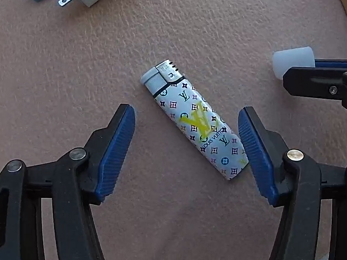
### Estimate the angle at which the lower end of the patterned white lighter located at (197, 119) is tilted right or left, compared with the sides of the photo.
40 deg right

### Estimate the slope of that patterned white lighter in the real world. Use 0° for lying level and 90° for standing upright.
0 deg

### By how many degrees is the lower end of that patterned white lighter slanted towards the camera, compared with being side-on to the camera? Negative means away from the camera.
-3

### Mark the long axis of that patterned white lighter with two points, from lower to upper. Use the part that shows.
(241, 171) and (153, 66)

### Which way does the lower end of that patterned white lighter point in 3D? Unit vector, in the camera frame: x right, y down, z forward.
x=0.63, y=0.78, z=0.02

